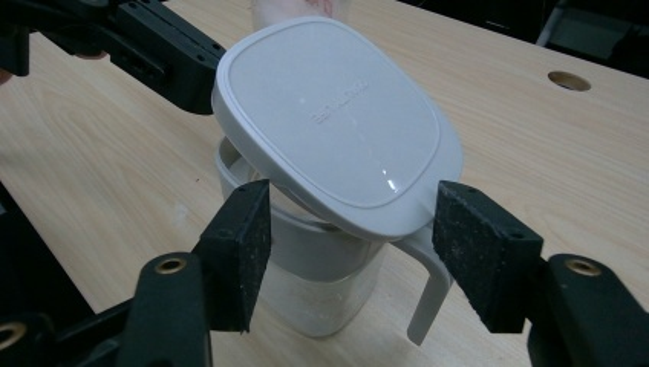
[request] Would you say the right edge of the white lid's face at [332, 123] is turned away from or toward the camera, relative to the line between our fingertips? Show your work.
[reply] Normal (right, down, forward): (0.37, -0.50, -0.78)
Line between the fingertips: (1.00, 0.01, 0.01)
Result: Away
